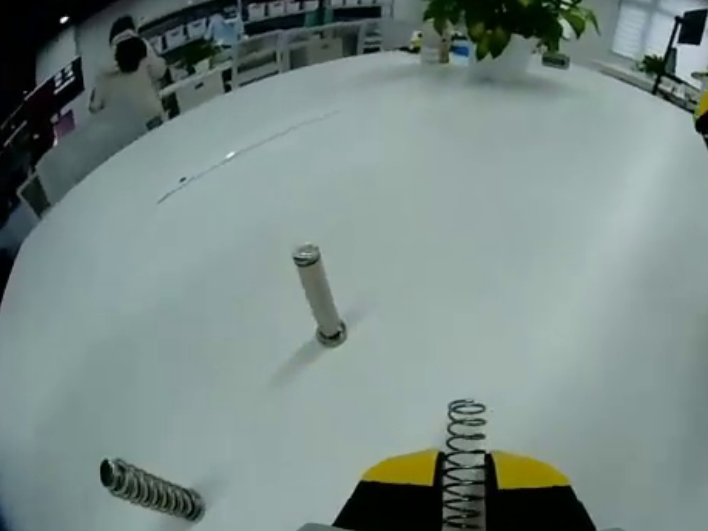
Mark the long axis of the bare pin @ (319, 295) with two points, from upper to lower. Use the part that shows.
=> (303, 245) and (337, 344)
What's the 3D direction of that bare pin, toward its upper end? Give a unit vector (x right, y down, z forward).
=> (-0.15, -0.72, -0.68)
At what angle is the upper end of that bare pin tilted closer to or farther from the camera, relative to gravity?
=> 0°.
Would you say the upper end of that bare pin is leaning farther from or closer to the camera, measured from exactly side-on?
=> Closer to the camera.
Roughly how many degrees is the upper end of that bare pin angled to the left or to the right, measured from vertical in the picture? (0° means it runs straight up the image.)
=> 19° to the left.
